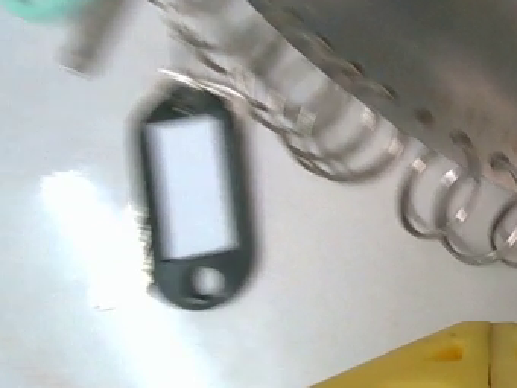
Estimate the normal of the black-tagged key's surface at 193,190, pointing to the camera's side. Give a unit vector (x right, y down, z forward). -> [-0.28, -0.14, -0.95]
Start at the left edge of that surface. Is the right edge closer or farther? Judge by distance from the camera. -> closer
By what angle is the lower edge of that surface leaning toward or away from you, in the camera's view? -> toward by 9°
